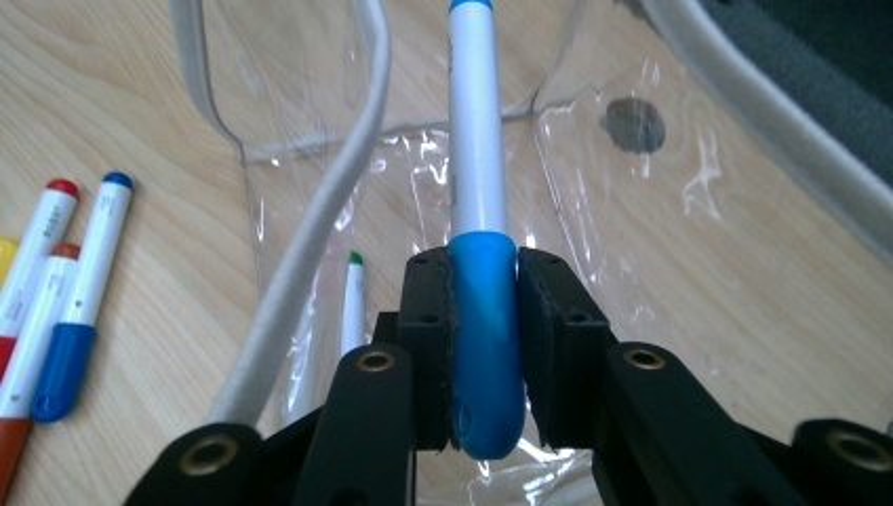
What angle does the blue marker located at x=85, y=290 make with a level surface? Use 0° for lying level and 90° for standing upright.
1°
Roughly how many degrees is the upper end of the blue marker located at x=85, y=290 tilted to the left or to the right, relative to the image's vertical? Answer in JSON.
{"direction": "right", "degrees": 15}
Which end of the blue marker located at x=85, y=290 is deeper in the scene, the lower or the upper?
the upper end
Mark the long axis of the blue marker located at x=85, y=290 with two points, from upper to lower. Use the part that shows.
x=117, y=172 and x=50, y=420
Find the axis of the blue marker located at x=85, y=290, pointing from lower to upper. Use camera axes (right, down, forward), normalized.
(-0.01, -0.94, 0.35)
